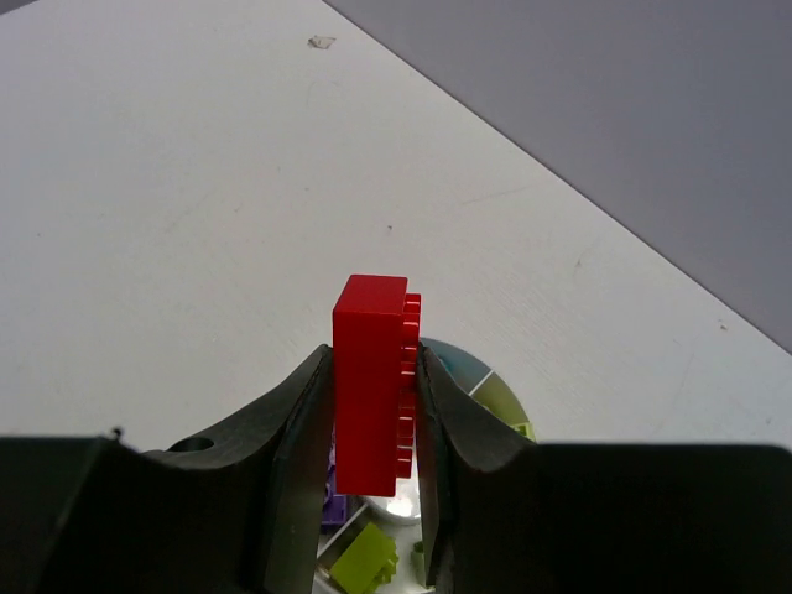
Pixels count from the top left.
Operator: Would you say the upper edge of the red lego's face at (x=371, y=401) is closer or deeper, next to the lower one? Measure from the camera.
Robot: closer
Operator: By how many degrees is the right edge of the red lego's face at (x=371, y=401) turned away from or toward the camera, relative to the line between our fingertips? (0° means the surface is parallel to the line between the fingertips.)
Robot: away from the camera by 2 deg
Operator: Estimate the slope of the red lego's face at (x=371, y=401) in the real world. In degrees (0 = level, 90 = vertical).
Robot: 46 deg
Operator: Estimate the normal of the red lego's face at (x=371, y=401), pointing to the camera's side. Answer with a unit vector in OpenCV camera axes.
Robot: x=0.03, y=0.33, z=-0.94
